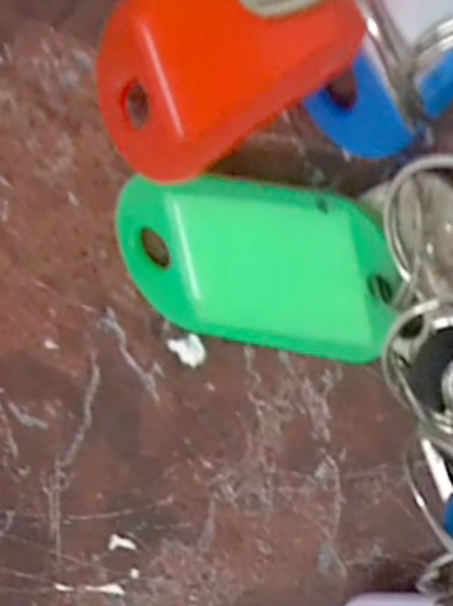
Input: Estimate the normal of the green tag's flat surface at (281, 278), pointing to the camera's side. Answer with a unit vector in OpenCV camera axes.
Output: (-0.50, 0.26, -0.82)
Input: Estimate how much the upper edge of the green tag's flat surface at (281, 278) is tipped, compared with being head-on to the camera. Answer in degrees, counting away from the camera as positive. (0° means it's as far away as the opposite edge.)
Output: -16
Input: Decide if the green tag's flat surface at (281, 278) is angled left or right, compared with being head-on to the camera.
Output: left
